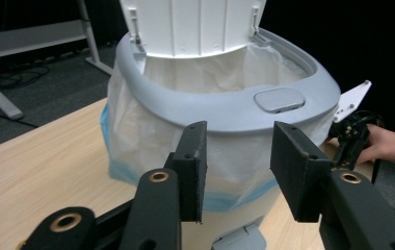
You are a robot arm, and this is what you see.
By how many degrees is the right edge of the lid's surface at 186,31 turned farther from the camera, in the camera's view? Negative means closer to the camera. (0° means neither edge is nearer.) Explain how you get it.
Normal (right, down, forward): x=0.39, y=0.53, z=-0.75
Result: 21
